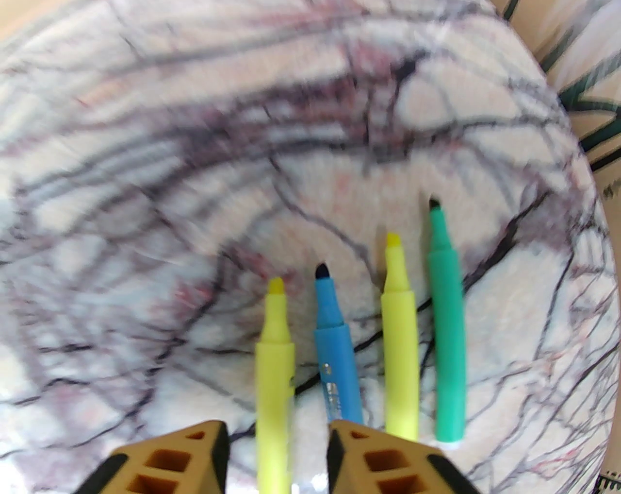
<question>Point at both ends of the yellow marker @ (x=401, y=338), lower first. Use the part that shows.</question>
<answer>(x=401, y=441) and (x=391, y=232)</answer>
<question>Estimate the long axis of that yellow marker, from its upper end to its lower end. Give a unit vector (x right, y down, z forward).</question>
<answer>(0.07, 0.97, -0.23)</answer>
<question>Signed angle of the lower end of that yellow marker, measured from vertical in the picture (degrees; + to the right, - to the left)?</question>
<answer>3</answer>
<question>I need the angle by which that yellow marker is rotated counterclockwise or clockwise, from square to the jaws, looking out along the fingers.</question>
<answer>3° CCW.</answer>
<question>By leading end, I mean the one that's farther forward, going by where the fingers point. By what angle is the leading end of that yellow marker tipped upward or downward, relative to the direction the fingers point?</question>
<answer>49° up.</answer>
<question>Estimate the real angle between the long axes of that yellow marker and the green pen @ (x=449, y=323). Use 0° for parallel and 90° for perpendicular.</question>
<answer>1°.</answer>
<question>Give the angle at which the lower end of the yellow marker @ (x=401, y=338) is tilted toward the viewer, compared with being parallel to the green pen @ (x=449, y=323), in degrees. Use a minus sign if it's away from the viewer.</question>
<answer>1</answer>
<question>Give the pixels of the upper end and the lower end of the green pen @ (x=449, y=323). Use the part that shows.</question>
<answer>(x=433, y=196) and (x=447, y=448)</answer>
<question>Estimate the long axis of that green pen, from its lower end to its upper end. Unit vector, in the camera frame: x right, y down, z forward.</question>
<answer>(-0.08, -0.97, 0.21)</answer>
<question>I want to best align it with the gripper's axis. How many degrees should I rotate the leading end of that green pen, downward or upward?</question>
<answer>Turn it 50° down.</answer>
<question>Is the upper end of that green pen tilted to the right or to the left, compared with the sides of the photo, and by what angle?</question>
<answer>3° left.</answer>
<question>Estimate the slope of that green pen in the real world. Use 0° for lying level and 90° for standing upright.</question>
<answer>2°.</answer>
